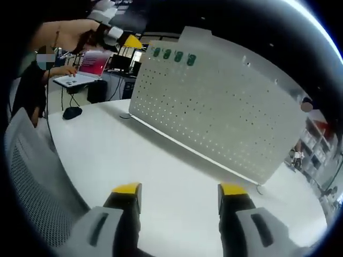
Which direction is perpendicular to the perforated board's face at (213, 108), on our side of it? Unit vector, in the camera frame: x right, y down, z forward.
(-0.43, 0.26, -0.86)
